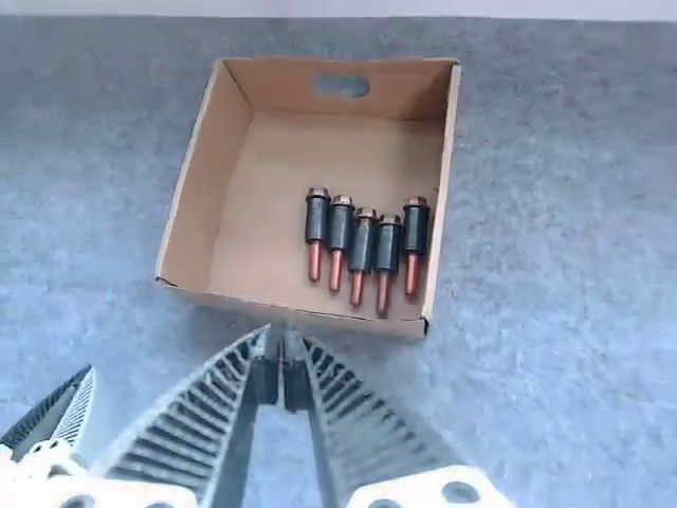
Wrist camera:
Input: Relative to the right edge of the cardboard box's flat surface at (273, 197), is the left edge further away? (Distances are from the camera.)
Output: yes
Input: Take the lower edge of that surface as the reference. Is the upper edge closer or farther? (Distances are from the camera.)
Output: farther
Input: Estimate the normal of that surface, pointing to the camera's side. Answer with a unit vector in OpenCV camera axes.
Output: [-0.23, -0.32, -0.92]
